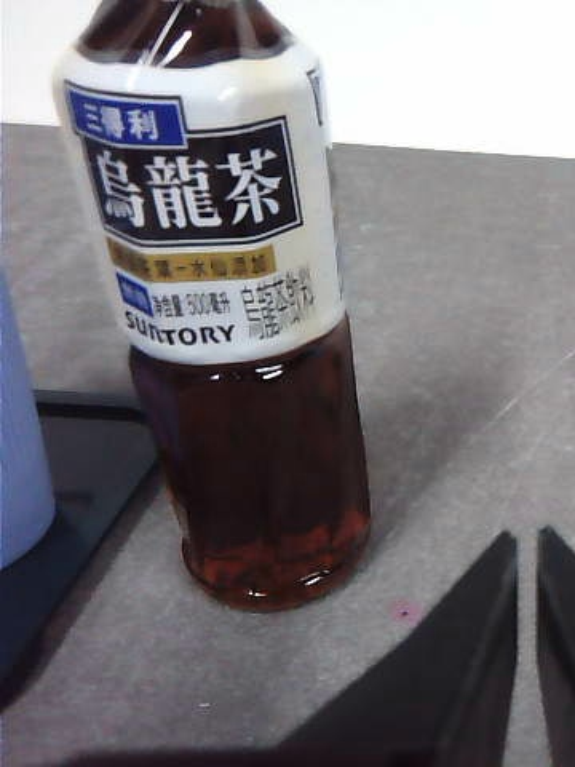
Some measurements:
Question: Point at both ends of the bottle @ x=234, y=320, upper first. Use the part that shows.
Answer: x=174, y=0 and x=288, y=606

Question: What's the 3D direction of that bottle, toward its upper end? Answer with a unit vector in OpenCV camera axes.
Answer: x=-0.12, y=-0.83, z=-0.55

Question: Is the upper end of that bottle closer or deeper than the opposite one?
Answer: closer

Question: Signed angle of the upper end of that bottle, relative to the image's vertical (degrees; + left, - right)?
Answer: 11

